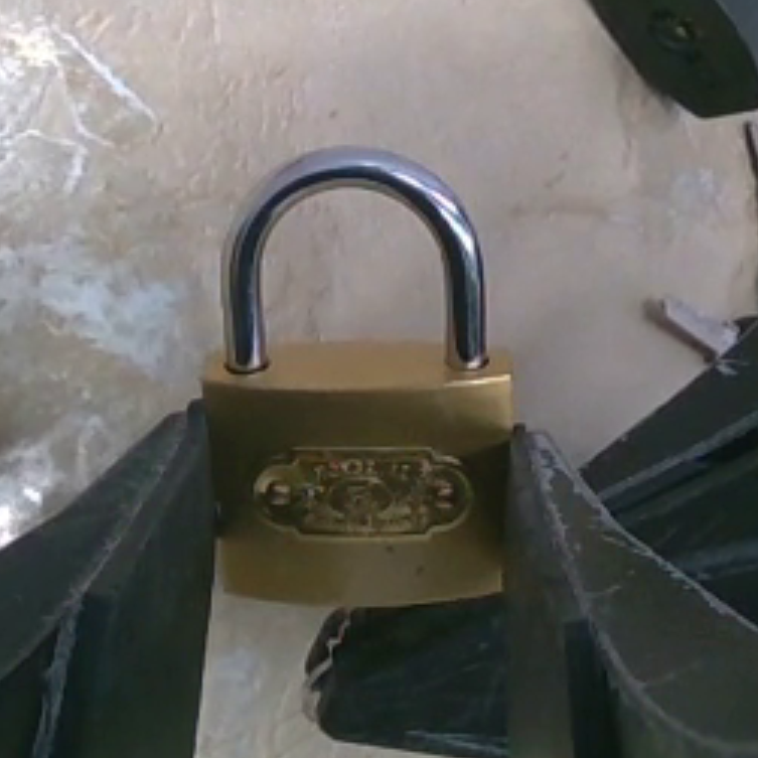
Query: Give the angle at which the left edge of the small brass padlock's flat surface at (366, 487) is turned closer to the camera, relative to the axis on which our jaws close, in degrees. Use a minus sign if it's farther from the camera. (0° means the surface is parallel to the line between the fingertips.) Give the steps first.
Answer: Normal (right, down, forward): x=-0.06, y=0.43, z=-0.90
Line between the fingertips: x=1.00, y=0.01, z=-0.02
Result: -2
